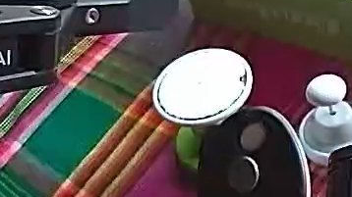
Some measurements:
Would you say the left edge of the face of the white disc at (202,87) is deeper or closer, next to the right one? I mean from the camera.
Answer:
Deeper
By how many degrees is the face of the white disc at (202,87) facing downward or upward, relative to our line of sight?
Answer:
Up by 44°
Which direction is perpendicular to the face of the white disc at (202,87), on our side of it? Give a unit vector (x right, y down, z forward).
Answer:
(-0.28, -0.66, -0.69)
